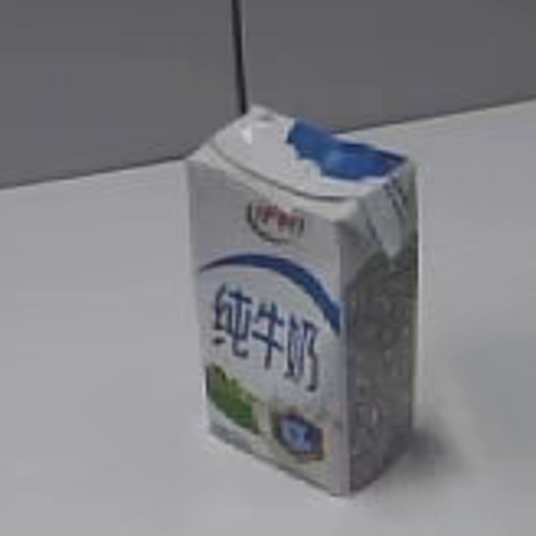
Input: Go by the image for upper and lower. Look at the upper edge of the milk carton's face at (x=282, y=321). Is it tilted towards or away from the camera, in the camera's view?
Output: towards the camera
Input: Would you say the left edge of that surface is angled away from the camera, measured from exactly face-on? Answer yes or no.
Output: yes
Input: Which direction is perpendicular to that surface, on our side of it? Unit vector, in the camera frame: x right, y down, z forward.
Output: x=-0.63, y=0.48, z=-0.61
